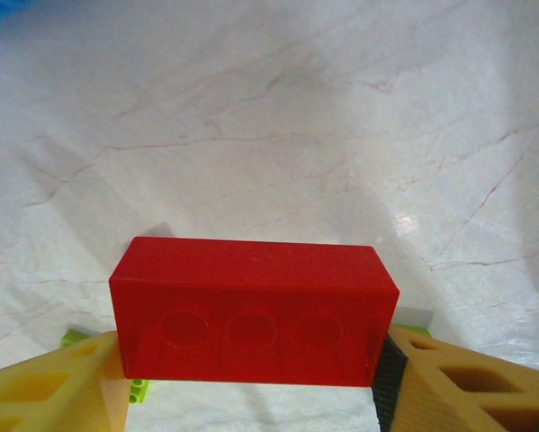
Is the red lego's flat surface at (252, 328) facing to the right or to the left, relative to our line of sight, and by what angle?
0 deg
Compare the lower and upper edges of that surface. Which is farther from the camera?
lower
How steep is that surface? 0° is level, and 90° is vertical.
5 deg
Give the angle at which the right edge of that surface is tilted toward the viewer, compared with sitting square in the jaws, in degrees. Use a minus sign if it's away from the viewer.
0
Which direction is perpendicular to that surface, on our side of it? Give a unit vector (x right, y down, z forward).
x=0.05, y=0.38, z=-0.92
